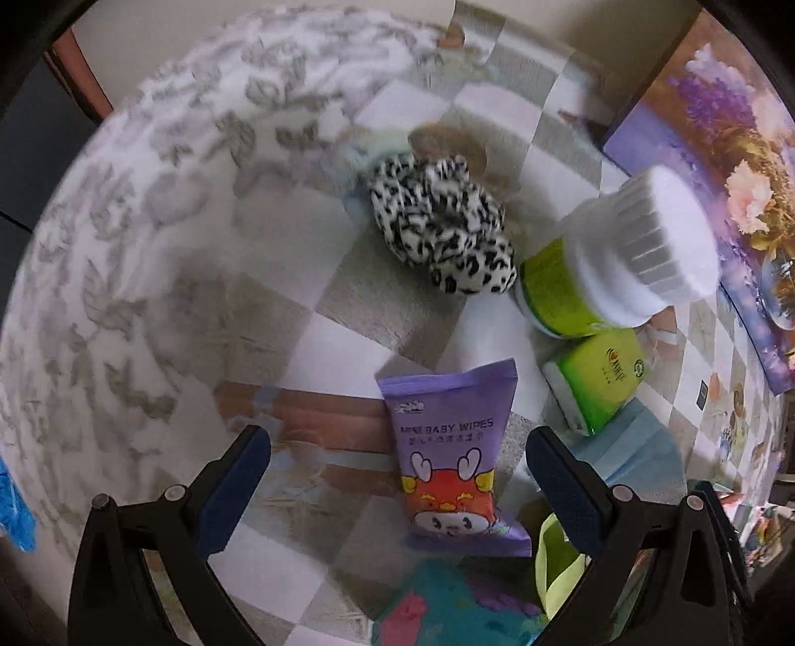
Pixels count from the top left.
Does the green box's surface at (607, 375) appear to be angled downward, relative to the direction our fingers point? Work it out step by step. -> Normal (right, down, forward): x=0.08, y=-0.16, z=-0.98
Fingers: x=-0.02, y=-0.21, z=0.98
Result: no
